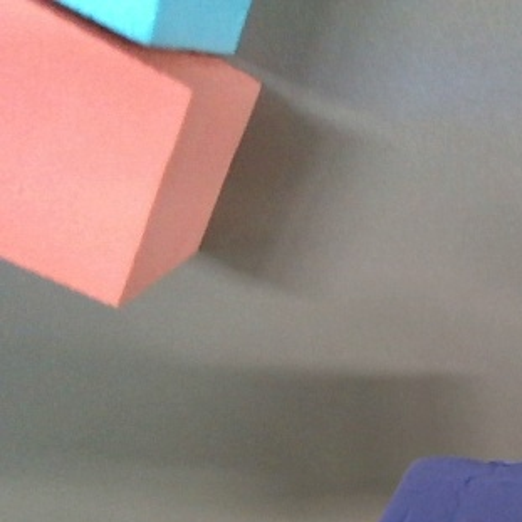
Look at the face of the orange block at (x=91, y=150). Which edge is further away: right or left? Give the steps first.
Normal (right, down, forward): (-0.25, 0.28, -0.93)
Result: the left edge
